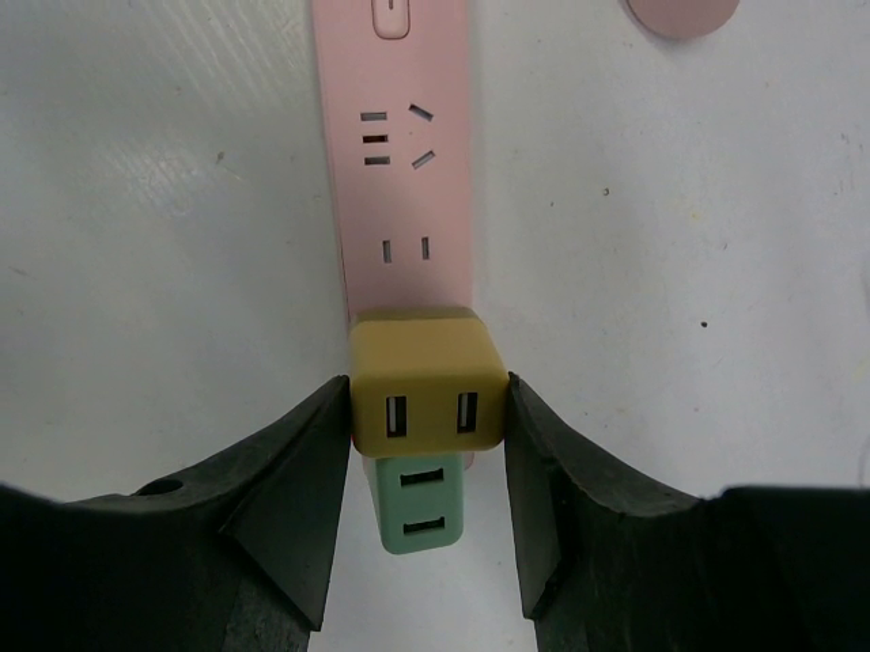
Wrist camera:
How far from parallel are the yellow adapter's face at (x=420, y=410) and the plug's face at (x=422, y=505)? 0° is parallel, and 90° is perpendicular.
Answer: 5°
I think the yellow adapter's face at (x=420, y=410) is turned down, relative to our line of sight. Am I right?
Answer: yes
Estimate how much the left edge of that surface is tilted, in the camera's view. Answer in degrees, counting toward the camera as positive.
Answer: 6
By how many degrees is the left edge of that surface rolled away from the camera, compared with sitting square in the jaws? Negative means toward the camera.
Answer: -9
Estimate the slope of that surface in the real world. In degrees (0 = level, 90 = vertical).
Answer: 4°
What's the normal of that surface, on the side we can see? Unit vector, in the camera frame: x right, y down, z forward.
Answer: [0.12, 0.35, -0.93]
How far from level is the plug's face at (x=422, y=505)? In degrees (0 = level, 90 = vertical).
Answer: 1°
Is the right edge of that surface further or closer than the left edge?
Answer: further
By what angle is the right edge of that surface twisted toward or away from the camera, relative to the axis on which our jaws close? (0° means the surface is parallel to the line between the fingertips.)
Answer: away from the camera by 13°
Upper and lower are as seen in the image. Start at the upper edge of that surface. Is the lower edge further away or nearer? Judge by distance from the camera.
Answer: further away
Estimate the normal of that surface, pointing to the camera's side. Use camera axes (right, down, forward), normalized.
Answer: [0.19, 0.39, -0.90]
